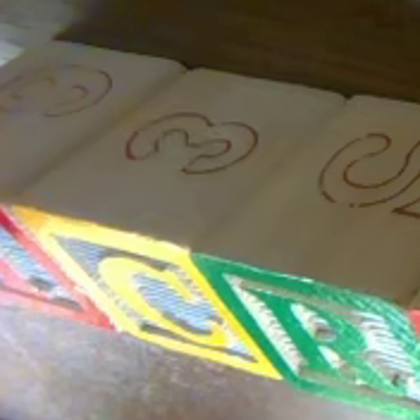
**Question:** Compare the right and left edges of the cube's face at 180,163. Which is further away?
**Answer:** Left.

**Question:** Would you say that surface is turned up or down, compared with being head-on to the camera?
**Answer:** Up.

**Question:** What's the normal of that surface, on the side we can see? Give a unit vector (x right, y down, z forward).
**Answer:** [-0.42, -0.69, -0.59]

